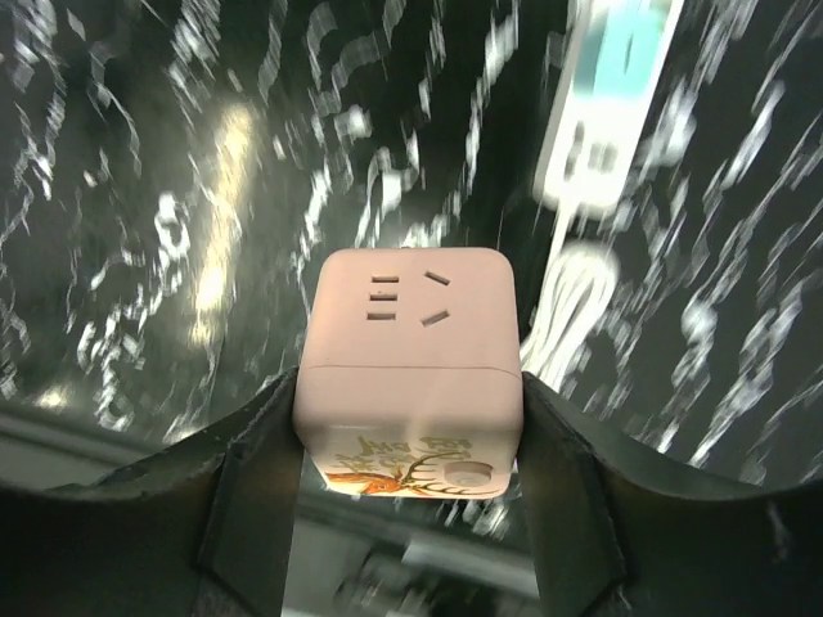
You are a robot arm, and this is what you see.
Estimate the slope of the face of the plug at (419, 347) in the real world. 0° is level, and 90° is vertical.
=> 57 deg
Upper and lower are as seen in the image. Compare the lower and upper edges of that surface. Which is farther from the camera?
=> upper
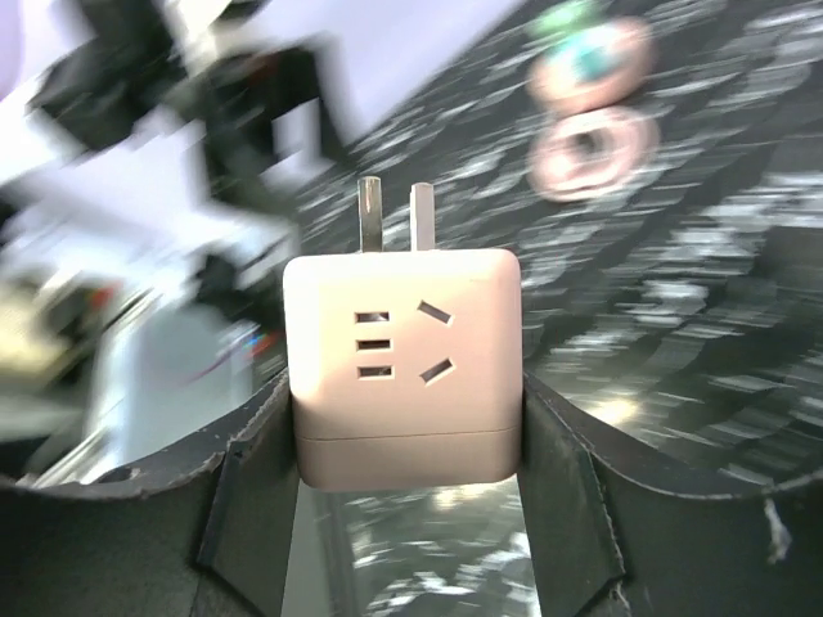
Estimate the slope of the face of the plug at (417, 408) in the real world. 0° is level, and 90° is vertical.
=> 50 deg
